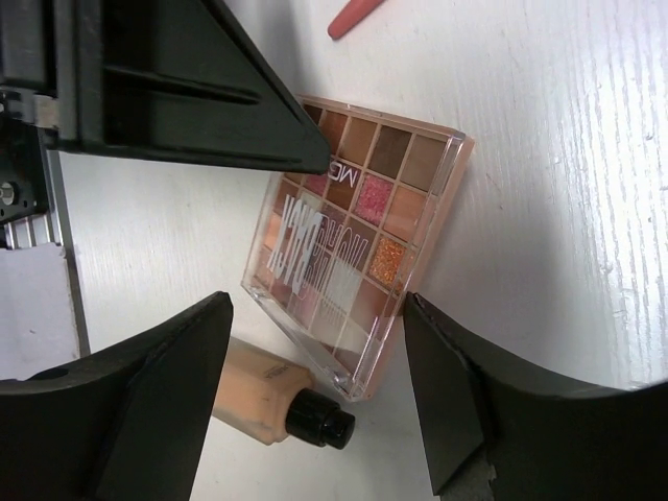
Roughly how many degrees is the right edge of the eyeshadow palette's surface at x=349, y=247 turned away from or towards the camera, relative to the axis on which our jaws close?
Towards the camera by 45 deg

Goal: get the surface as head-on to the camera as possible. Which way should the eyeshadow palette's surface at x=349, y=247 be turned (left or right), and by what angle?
Turn it right by 43 deg

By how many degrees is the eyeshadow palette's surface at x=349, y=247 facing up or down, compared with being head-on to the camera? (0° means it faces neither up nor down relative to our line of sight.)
Up by 4 deg

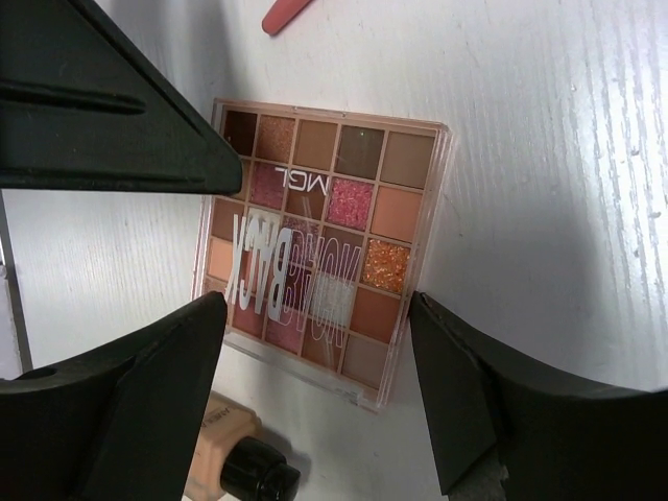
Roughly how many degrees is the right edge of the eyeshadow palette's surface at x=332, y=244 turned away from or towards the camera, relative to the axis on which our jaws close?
Towards the camera by 26 deg

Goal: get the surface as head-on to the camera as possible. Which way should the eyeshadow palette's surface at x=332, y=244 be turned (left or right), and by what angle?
Turn it right by 27 deg

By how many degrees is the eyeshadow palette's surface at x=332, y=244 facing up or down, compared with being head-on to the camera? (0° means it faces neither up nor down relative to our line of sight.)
Down by 5 deg

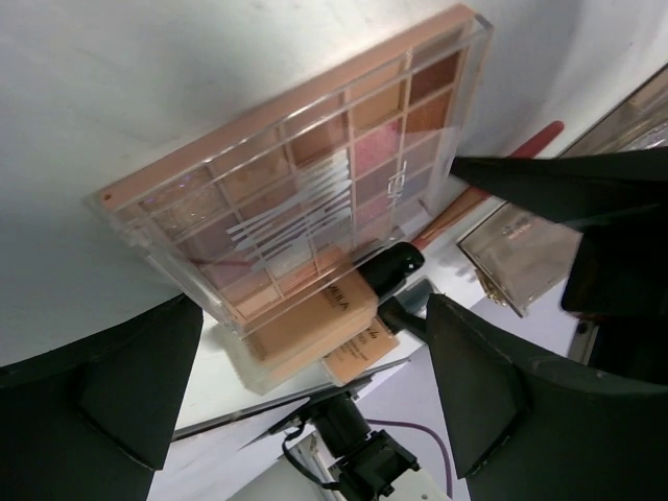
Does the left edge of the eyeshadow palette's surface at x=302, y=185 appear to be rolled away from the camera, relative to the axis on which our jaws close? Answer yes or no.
No

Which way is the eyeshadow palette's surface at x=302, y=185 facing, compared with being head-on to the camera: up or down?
Down

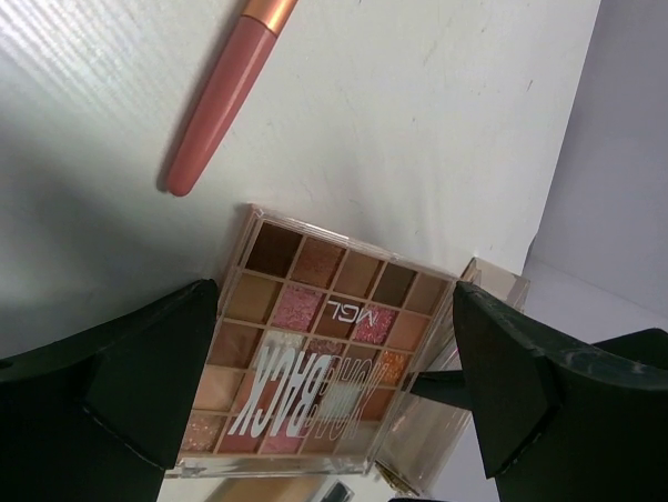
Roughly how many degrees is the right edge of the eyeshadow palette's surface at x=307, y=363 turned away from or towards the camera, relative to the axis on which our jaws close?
Away from the camera by 29 deg

